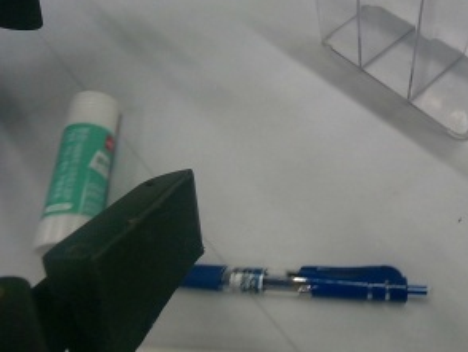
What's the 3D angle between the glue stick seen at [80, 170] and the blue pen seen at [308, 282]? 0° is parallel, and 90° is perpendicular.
79 degrees

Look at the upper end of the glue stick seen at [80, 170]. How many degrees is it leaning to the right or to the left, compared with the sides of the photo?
17 degrees to the right

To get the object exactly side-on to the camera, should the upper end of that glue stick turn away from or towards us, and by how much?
Turn it 31 degrees towards us

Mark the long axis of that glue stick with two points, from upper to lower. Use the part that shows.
[103, 94] and [54, 253]

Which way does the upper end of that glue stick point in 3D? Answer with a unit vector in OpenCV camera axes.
[0.01, -0.85, 0.52]

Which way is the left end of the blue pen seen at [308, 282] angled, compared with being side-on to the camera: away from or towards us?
Away from us

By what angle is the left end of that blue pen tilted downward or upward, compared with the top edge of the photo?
2 degrees upward

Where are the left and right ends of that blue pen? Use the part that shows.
[183, 277] and [428, 286]

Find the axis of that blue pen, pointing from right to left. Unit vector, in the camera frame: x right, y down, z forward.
[-0.93, -0.01, 0.38]

